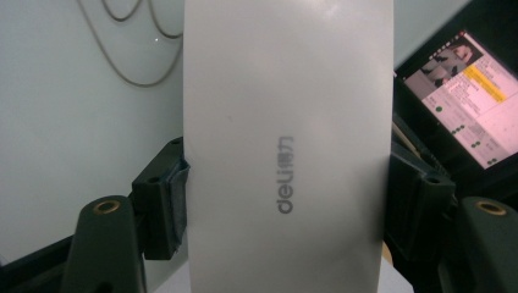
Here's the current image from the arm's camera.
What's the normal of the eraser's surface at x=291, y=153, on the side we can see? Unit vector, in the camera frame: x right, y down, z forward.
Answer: [-0.02, 0.08, -1.00]
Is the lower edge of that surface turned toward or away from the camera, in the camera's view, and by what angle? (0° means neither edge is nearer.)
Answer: away from the camera by 6°
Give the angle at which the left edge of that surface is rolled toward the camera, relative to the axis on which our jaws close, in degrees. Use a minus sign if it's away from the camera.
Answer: -1
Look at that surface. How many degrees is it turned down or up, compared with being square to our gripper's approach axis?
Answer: up by 13°
